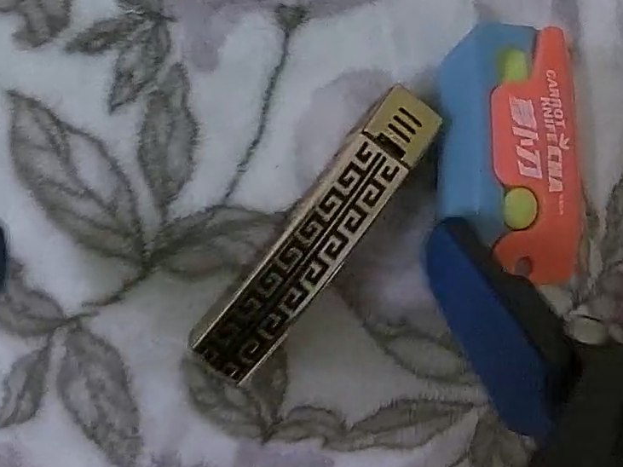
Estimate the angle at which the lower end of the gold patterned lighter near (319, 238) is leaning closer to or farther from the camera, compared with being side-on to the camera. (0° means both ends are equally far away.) 7 deg closer
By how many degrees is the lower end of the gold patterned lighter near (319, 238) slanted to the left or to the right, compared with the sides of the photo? 36 deg left
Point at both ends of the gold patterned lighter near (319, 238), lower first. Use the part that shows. (212, 373) and (416, 94)
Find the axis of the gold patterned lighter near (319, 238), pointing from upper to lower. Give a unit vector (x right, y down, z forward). [-0.58, 0.81, -0.10]
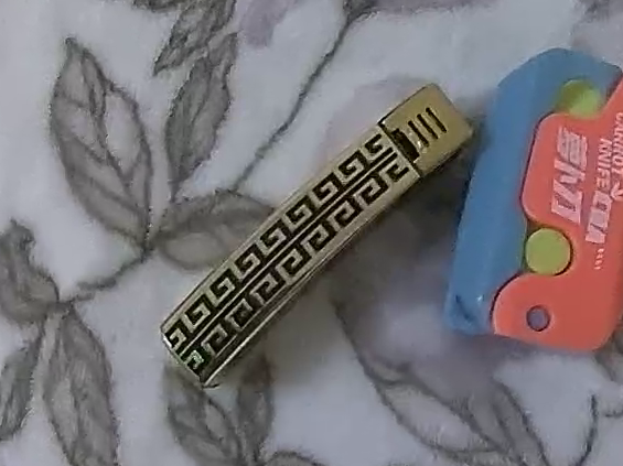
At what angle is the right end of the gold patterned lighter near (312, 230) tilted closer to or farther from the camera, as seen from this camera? 7 deg farther
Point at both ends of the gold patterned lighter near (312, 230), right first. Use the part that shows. (456, 105) and (181, 367)
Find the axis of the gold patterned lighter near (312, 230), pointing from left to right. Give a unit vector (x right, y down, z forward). [0.75, -0.66, 0.11]
